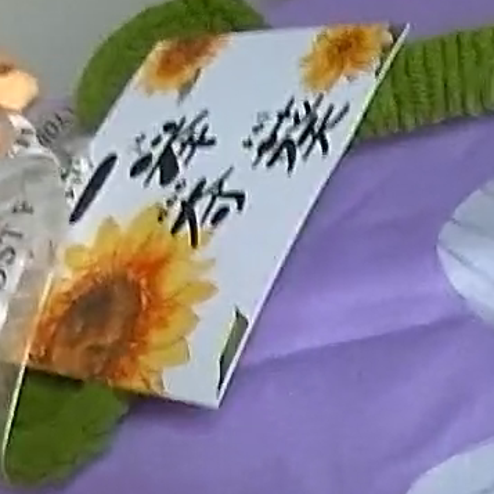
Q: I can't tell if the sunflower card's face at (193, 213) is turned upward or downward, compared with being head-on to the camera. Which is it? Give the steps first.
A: Normal (right, down, forward): x=-0.45, y=-0.55, z=-0.70
Result: upward
